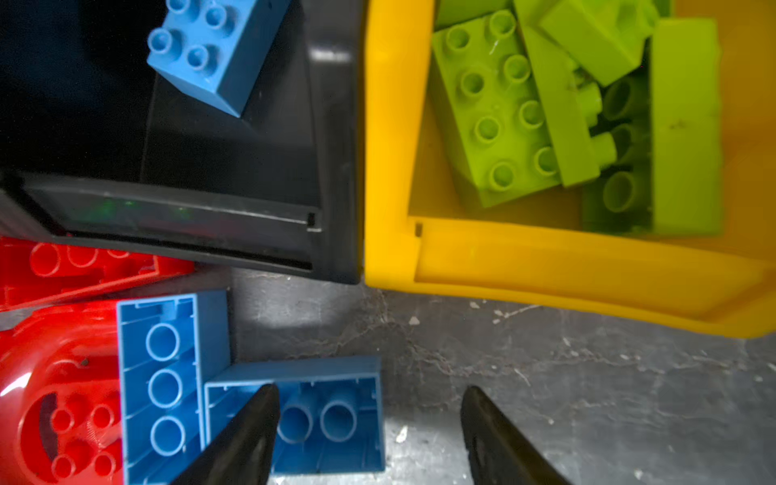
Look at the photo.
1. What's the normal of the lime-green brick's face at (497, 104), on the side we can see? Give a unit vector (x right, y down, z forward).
x=-0.04, y=-0.02, z=-1.00
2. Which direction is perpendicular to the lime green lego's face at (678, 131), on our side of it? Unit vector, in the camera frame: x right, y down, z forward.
x=0.01, y=-0.06, z=-1.00
